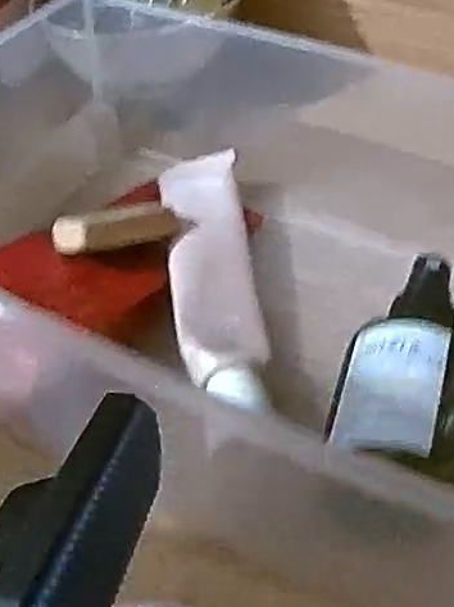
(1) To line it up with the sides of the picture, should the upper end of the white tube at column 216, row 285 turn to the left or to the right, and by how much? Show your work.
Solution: Ends: upper column 203, row 153; lower column 233, row 416
Result: Turn it right by 6°
